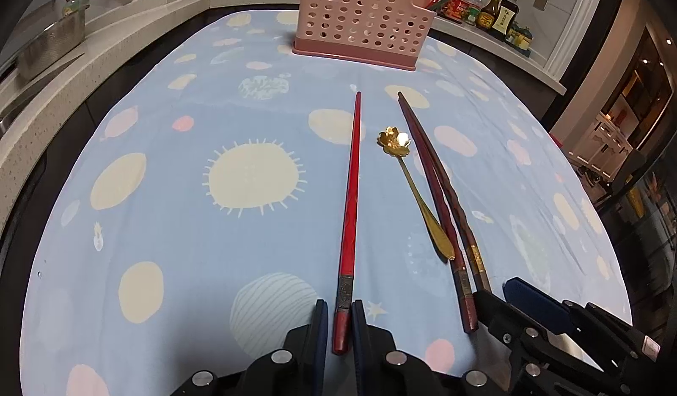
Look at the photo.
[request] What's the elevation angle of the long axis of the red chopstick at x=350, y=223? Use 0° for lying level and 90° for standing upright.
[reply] 1 deg
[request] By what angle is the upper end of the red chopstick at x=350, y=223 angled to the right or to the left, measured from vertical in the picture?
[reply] 4 deg right
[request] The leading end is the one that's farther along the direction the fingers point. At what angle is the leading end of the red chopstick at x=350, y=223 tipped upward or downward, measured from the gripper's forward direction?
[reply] 43 deg up
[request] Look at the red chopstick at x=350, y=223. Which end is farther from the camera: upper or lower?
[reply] upper
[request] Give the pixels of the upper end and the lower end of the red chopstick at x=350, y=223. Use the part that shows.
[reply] x=358, y=91 and x=339, y=355
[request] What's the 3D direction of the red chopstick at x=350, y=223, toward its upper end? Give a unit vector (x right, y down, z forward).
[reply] x=0.08, y=-0.75, z=0.66
